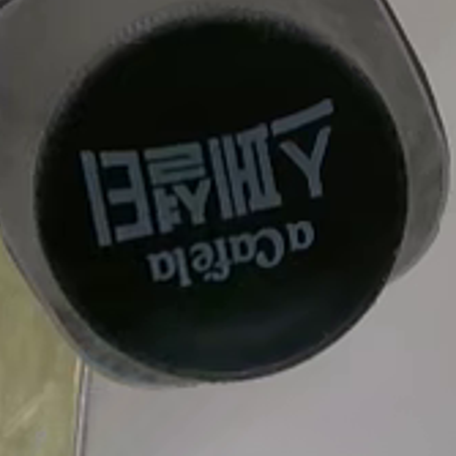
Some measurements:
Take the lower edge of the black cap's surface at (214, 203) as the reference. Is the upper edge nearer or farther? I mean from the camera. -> Nearer.
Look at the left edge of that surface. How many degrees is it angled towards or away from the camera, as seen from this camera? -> Towards by 1 deg.
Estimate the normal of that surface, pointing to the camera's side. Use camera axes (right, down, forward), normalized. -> (0.03, 0.20, -0.98)
